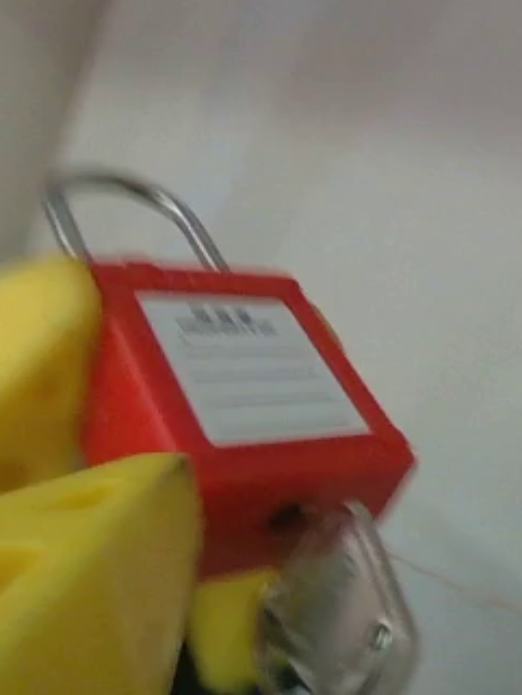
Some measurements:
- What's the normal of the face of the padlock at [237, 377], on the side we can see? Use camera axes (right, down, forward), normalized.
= x=0.35, y=-0.73, z=-0.59
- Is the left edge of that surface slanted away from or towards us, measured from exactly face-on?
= Towards us.
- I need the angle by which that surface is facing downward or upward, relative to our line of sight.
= 49° upward.
